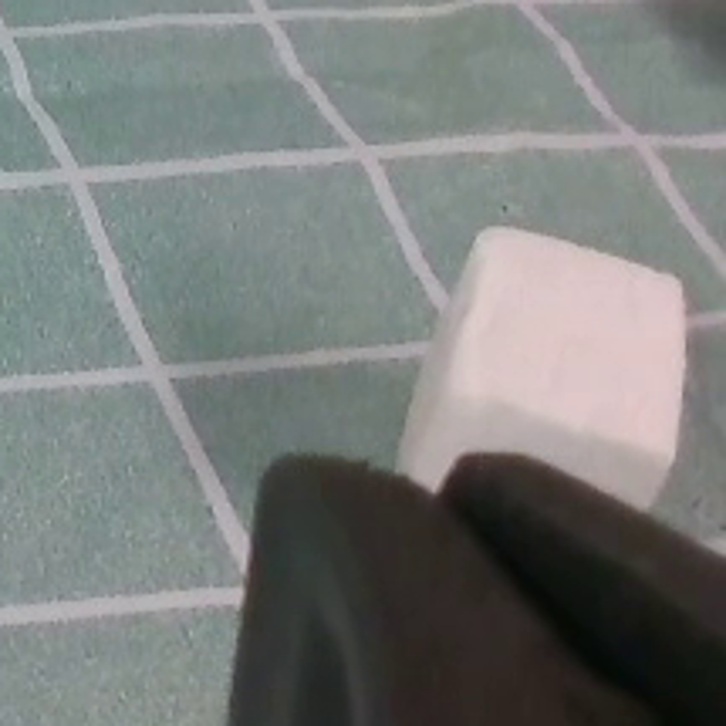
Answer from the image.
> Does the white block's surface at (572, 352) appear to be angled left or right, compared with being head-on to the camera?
Right
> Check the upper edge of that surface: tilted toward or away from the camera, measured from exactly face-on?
Away from the camera
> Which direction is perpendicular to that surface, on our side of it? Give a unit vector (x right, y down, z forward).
(0.21, -0.67, -0.71)
